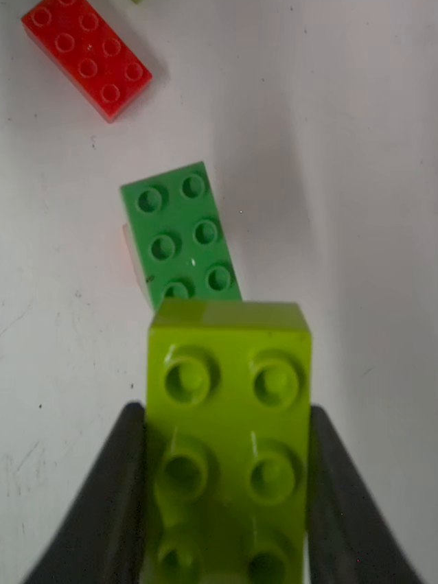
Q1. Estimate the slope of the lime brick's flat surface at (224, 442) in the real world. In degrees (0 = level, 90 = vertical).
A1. 12 degrees

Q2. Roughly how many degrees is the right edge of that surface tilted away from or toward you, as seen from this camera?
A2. away by 4 degrees

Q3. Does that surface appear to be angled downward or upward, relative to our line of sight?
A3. down

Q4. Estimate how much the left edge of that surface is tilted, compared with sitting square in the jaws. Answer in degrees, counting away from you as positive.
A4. -4

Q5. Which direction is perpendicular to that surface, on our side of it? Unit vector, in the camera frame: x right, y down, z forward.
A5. x=0.06, y=0.21, z=-0.98

